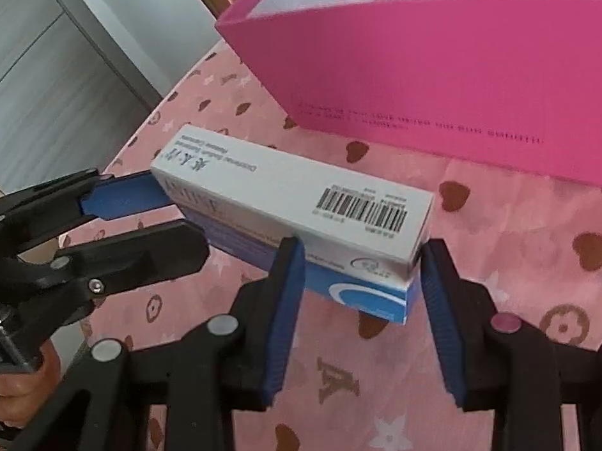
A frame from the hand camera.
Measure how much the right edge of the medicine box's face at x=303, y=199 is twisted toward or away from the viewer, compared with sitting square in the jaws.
Toward by 8°
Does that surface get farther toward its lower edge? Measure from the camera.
No
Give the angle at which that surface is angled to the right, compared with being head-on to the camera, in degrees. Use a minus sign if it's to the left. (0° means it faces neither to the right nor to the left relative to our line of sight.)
-17
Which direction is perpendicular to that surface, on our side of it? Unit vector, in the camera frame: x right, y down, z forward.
x=-0.25, y=-0.50, z=-0.83
